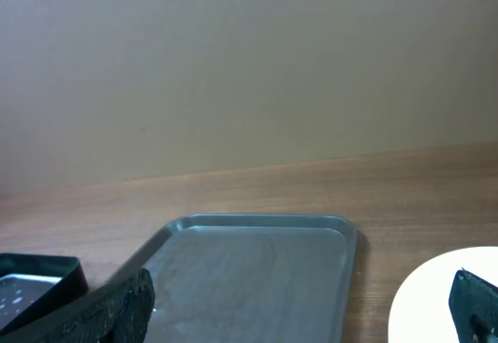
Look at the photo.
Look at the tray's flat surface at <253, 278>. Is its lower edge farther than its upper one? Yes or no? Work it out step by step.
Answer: Normal (right, down, forward): (-0.25, -0.89, -0.39)
Result: no
